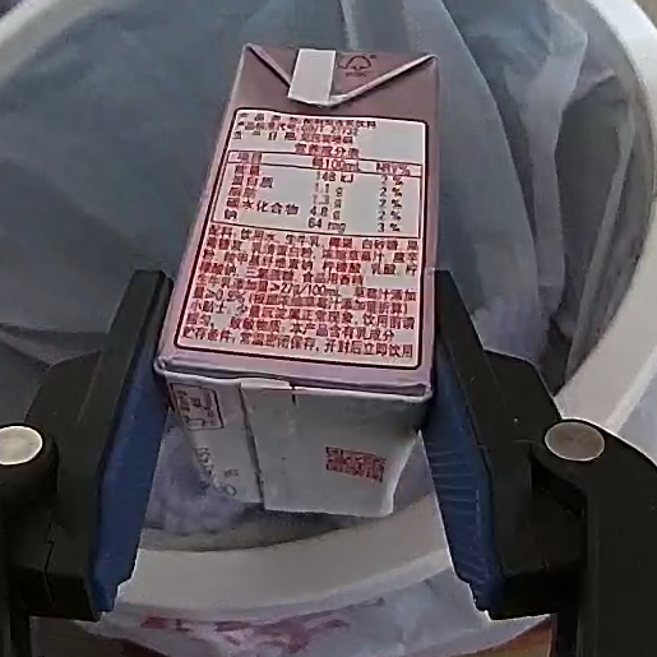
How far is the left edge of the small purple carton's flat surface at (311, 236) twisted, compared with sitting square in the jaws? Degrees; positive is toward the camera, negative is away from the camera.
-3
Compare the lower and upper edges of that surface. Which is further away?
The upper edge
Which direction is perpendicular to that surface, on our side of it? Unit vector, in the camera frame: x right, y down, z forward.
[-0.01, -0.50, -0.86]
